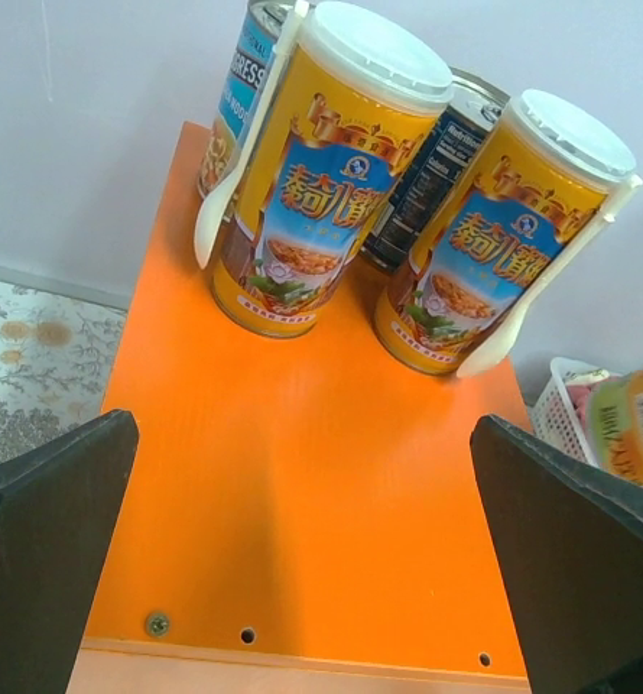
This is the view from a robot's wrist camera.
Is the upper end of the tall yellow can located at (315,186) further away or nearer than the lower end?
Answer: Nearer
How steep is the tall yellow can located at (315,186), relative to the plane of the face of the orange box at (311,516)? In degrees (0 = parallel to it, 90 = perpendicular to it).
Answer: 90°
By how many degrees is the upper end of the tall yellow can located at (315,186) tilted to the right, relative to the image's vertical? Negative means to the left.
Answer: 25
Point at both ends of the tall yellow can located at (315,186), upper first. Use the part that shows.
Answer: (392,23) and (248,328)
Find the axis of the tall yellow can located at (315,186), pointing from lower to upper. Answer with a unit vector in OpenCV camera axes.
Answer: [0.40, -0.64, -0.66]
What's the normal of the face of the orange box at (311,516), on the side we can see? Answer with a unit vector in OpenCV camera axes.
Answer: [0.40, -0.63, -0.66]
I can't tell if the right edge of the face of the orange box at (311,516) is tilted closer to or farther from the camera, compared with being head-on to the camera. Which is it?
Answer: Farther
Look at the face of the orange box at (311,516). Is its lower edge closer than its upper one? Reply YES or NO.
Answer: YES
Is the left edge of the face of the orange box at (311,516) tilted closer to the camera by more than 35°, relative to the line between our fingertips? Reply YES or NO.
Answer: NO
